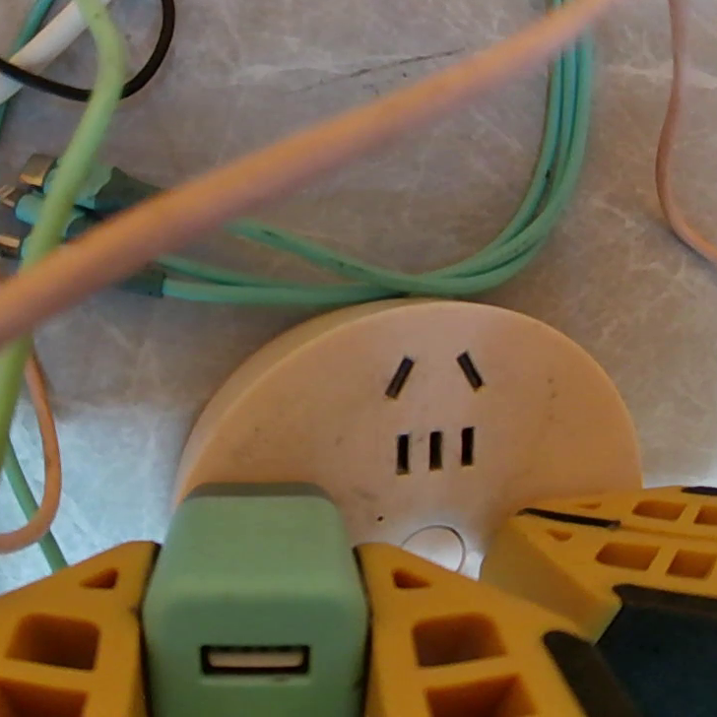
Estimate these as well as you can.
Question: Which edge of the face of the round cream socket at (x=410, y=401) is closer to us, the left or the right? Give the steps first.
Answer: Normal (right, down, forward): x=0.18, y=0.14, z=-0.97
Result: the left edge

